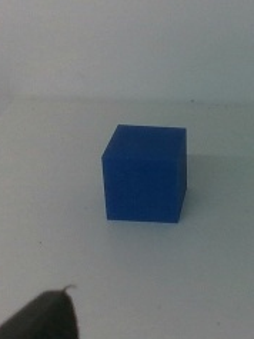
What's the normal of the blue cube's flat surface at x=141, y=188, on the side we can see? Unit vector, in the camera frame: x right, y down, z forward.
(-0.19, 0.52, -0.83)

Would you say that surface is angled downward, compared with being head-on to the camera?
yep

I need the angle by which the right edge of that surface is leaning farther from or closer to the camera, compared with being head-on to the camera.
closer by 12 degrees

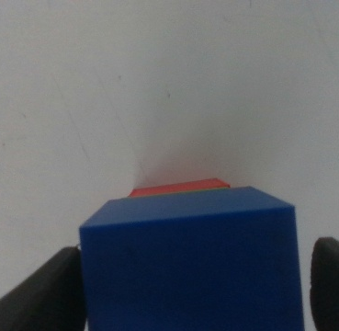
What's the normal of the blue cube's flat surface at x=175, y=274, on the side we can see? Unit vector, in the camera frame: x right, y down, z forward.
(-0.04, -0.02, -1.00)

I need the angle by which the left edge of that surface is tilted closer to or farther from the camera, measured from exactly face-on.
farther by 1 degree

